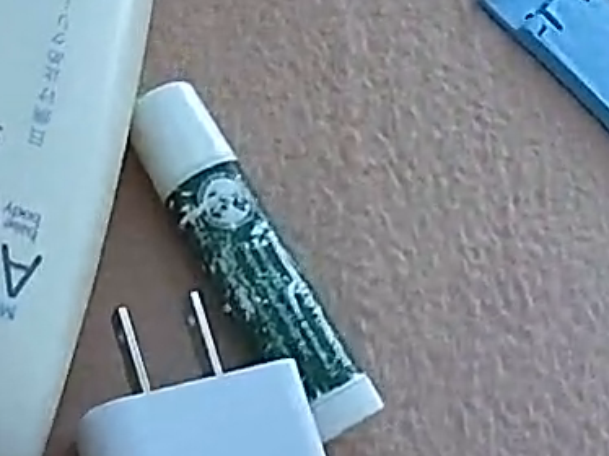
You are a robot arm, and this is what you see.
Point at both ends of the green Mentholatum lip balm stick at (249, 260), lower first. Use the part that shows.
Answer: (356, 425) and (142, 94)
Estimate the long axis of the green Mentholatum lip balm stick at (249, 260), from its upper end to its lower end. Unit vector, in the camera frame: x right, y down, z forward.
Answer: [0.54, 0.82, -0.17]
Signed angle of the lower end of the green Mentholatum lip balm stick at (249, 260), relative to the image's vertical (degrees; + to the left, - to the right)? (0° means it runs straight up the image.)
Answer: -33
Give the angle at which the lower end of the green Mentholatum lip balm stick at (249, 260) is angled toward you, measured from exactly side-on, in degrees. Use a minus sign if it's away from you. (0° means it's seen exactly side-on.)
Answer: 10
